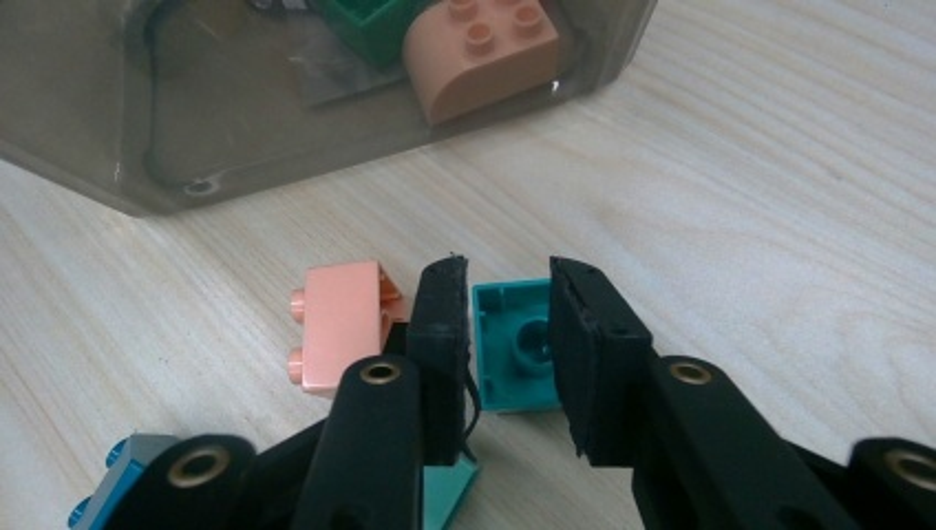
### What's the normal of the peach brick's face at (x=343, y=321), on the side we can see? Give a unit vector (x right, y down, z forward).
[-0.10, -0.34, -0.93]

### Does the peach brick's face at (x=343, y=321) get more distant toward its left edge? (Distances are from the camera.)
yes

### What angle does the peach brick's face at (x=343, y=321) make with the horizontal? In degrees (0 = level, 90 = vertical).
1°

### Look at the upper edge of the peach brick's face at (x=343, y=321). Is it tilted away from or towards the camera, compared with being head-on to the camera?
away

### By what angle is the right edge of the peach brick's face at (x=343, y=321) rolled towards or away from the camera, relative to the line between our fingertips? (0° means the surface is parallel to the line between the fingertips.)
6° towards

